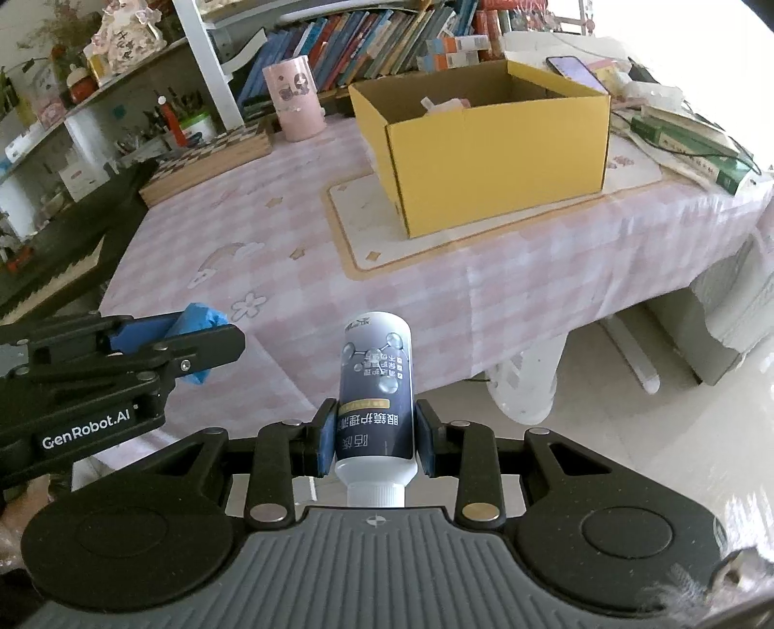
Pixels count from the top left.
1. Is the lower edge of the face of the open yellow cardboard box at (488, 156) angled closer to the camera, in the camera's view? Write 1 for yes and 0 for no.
0
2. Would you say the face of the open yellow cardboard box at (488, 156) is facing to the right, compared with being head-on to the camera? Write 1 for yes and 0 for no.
1
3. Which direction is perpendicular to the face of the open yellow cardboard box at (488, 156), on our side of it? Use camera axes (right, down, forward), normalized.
[0.23, 0.71, -0.67]
